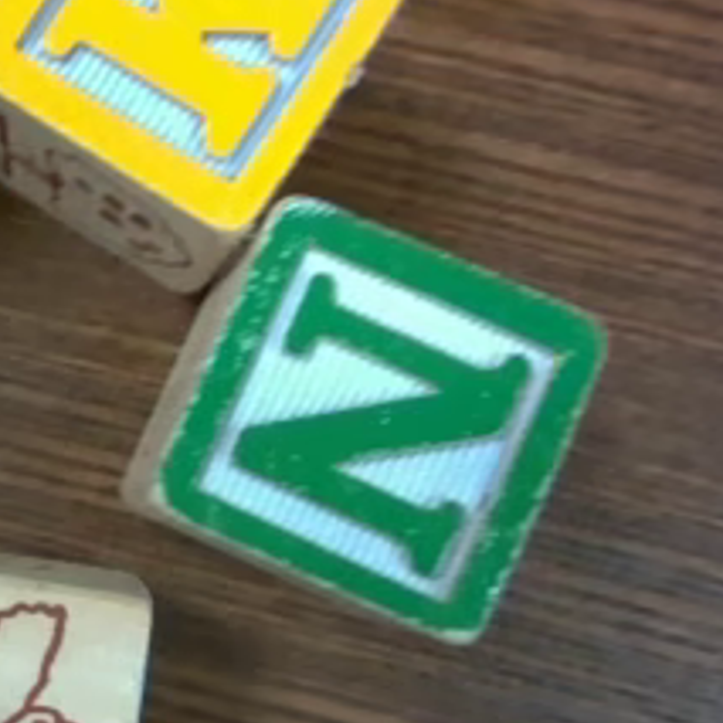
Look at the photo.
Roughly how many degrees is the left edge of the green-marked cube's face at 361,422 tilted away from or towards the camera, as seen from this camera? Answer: 15 deg towards
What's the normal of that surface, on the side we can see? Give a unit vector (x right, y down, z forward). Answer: (0.26, -0.11, -0.96)
